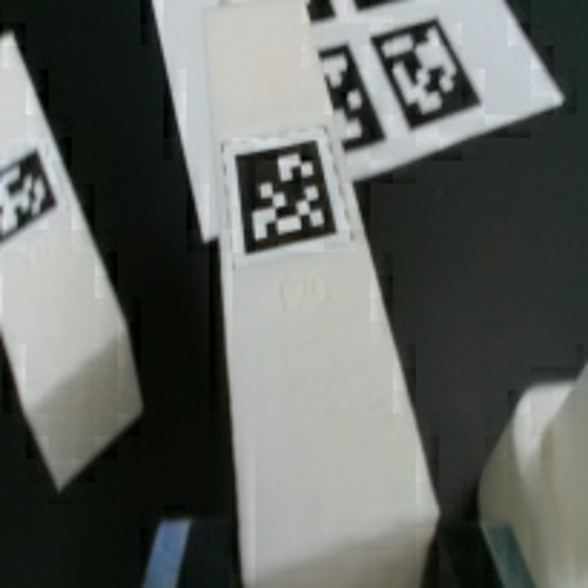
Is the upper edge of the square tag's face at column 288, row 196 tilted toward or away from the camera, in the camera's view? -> away
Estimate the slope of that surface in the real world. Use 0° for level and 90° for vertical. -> 7 deg
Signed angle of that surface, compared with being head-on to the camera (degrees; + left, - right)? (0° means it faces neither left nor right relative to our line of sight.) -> 3
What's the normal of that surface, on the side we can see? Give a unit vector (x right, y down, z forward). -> x=-0.02, y=-0.68, z=-0.73
